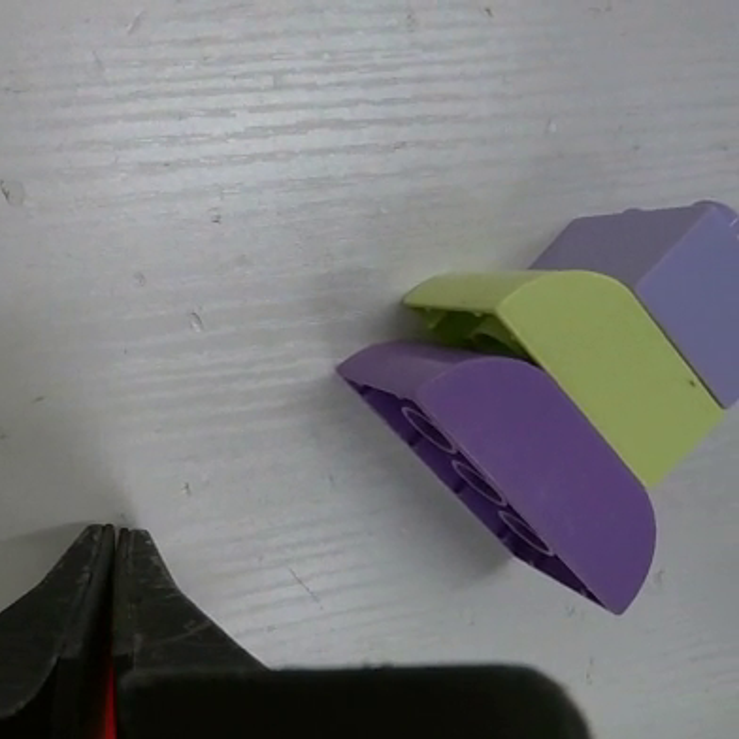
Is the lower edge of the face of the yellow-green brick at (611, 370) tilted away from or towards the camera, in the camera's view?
Away from the camera.
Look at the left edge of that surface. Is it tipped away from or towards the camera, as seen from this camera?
Towards the camera.
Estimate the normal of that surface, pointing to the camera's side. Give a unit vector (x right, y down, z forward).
[0.43, 0.12, -0.90]
